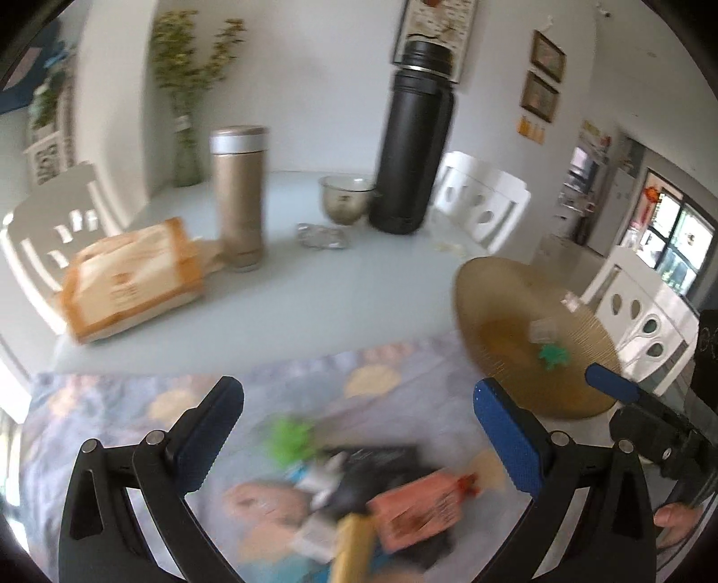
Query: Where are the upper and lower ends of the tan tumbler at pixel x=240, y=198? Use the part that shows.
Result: x=240, y=125 and x=245, y=270
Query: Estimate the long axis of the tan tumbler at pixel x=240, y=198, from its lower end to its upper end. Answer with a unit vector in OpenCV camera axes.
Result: [0.14, -0.79, -0.60]
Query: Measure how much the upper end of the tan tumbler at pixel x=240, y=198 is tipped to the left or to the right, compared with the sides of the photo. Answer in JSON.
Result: {"direction": "left", "degrees": 2}
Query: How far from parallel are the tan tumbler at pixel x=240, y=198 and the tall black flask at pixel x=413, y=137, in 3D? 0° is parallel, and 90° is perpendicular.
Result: 0 degrees
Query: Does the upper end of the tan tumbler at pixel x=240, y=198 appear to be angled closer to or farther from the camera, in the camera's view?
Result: closer
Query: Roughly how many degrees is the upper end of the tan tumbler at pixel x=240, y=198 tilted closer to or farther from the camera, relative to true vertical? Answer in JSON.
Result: {"direction": "farther", "degrees": 1}
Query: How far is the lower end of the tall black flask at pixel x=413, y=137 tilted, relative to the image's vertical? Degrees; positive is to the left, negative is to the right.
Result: 11
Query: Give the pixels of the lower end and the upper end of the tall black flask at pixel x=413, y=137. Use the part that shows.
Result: x=393, y=233 and x=431, y=42
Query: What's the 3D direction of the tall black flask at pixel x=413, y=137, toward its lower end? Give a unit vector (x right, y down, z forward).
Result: [-0.14, 0.79, 0.60]
